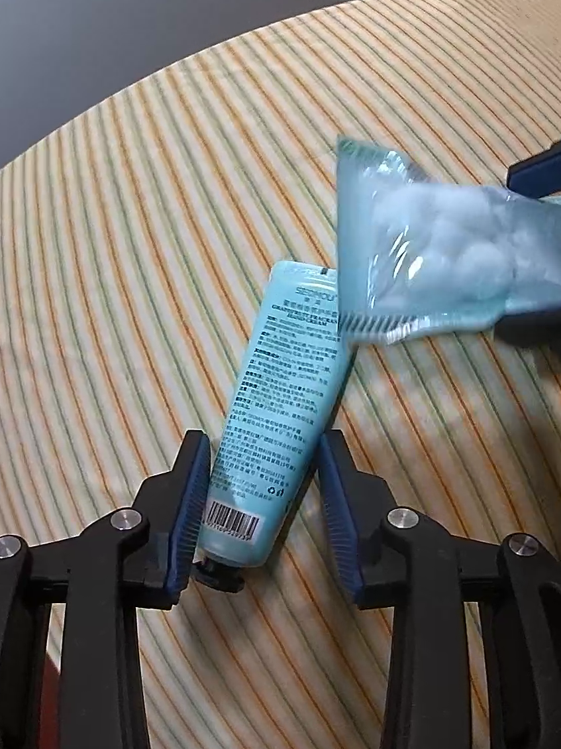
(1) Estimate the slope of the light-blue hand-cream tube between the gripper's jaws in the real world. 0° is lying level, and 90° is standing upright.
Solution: 5°
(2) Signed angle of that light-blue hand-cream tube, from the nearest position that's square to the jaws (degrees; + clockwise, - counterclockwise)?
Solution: 20
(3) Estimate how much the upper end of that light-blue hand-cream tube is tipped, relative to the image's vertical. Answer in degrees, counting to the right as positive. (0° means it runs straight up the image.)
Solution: 17
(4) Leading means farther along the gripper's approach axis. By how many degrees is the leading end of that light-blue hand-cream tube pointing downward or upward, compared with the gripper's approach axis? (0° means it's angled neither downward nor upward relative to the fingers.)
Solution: 57° upward
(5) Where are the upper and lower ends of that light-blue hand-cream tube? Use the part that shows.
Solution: (320, 266) and (219, 589)
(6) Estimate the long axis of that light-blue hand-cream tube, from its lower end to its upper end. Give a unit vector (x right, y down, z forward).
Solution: [0.29, -0.93, 0.22]
